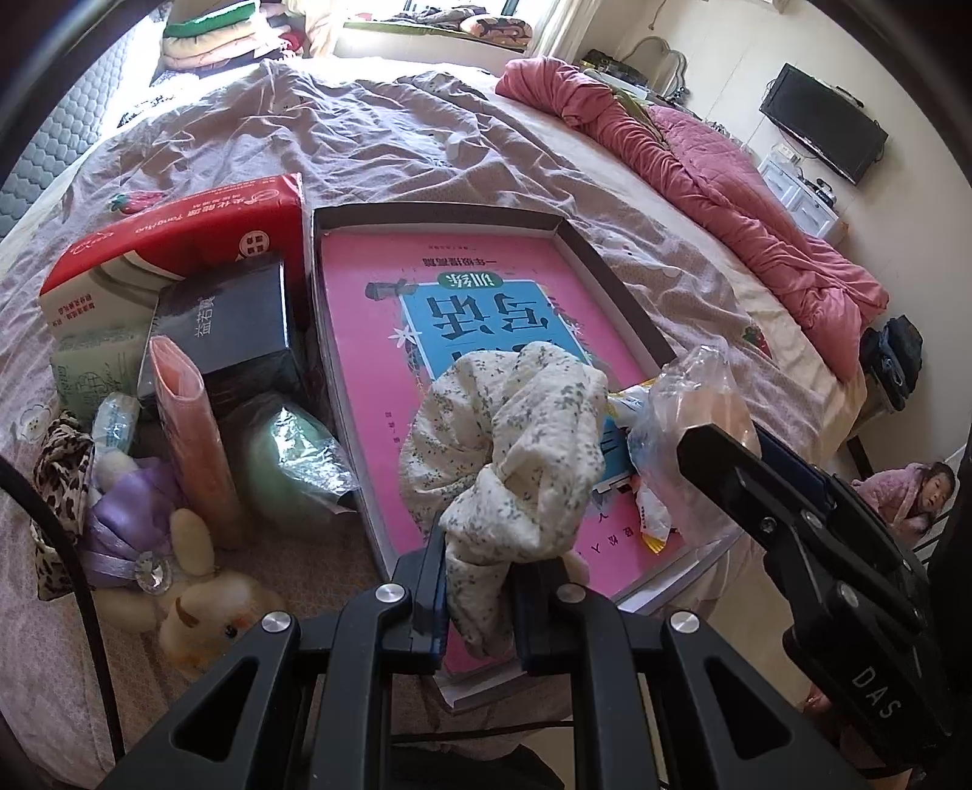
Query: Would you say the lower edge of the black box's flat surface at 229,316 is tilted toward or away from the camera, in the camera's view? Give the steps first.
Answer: Normal (right, down, forward): [0.20, -0.56, -0.80]
Result: Toward.
